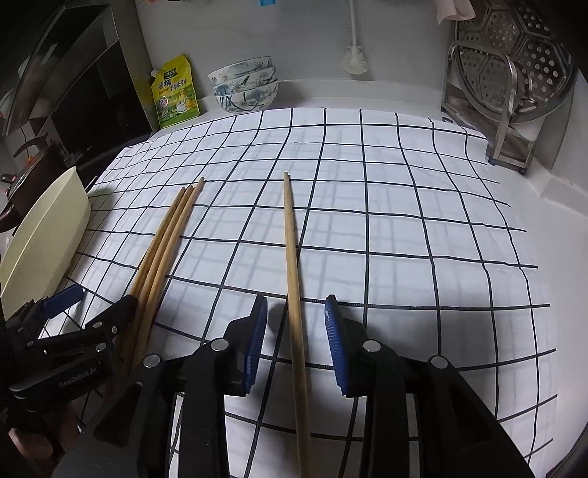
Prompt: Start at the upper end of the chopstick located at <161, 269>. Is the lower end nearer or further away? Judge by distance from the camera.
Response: Nearer

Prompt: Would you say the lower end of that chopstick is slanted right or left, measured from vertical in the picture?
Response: Left

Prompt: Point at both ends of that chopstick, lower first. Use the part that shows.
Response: <138, 367> and <199, 176>

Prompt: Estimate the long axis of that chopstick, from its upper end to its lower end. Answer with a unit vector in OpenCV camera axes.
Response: (0.01, 0.77, -0.64)

